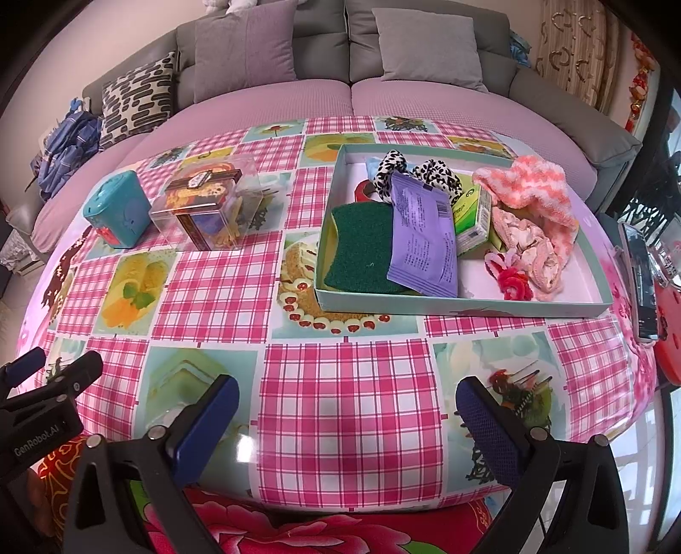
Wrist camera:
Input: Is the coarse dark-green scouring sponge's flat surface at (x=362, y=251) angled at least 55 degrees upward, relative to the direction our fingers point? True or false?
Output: false
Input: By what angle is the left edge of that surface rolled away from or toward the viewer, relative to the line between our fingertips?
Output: 8 degrees away
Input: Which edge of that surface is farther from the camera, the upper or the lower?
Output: upper
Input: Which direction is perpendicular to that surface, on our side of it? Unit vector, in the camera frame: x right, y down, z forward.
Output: x=-0.16, y=-0.57, z=-0.81
